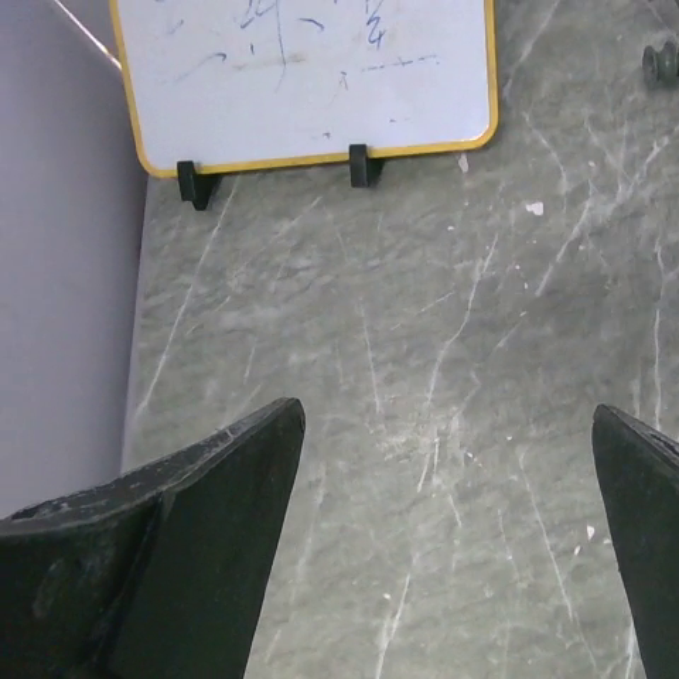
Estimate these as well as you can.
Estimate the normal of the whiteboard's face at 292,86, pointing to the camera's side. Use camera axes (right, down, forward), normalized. (-0.38, 0.24, -0.90)
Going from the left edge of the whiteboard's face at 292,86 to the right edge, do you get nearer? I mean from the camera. yes
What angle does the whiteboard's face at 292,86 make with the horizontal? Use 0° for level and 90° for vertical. 34 degrees
